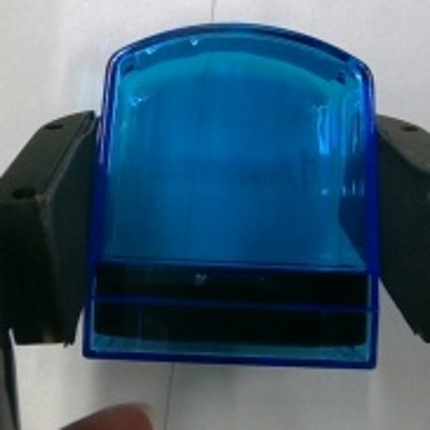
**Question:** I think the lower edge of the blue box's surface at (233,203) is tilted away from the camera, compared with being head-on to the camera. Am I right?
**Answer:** No

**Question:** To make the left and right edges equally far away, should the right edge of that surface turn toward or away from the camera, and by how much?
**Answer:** Turn it toward the camera by 7 deg

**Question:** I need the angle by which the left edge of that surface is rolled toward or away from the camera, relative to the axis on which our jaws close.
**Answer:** Toward by 2 deg

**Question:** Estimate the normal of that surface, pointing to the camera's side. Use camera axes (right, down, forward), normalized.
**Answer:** (0.08, -0.12, -0.99)

